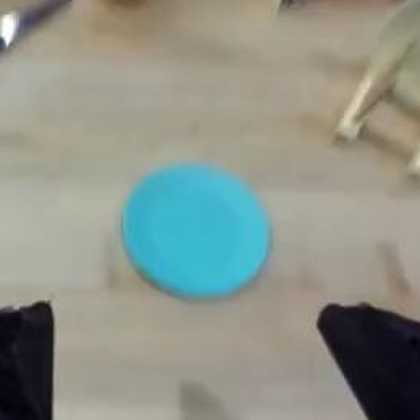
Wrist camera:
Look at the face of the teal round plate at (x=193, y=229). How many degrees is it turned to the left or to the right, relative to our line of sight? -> right by 15 deg
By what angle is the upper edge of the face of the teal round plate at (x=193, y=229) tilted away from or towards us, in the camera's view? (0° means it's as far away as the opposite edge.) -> away by 25 deg
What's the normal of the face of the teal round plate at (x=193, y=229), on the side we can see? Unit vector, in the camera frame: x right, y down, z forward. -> x=0.26, y=-0.44, z=-0.86
